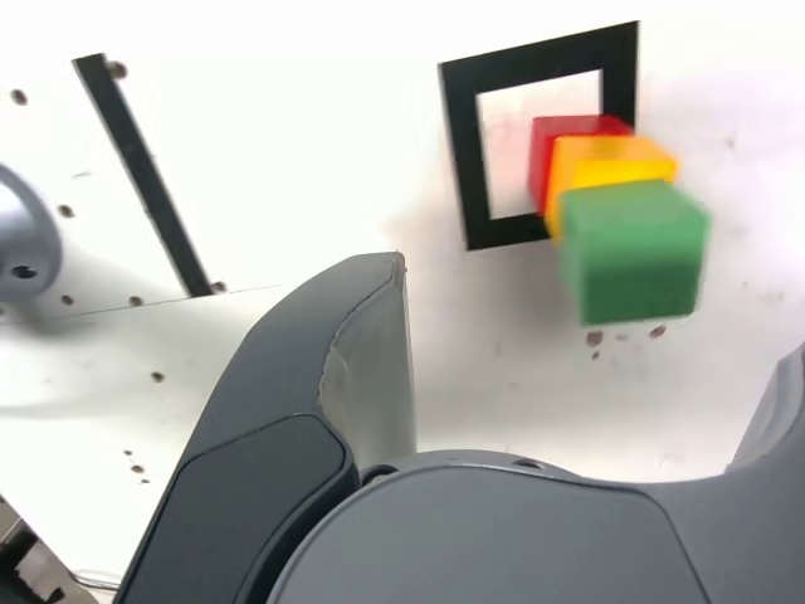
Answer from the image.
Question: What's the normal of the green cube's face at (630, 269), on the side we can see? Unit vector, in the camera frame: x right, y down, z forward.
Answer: [-0.05, 0.45, -0.89]

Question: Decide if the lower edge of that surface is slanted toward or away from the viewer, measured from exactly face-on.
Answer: away

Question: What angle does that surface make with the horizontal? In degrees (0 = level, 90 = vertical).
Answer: 4°

